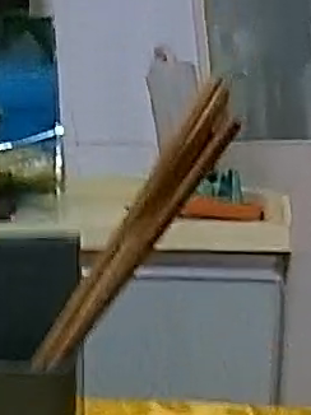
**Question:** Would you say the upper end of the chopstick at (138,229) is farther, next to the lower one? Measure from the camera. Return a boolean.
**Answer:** True

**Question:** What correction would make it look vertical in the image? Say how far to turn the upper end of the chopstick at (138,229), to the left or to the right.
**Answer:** Turn it left by 33°.

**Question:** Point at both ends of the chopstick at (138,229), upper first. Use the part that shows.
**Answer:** (230,88) and (43,372)

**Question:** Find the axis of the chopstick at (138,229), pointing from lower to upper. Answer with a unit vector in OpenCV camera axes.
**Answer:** (0.54, -0.80, 0.26)

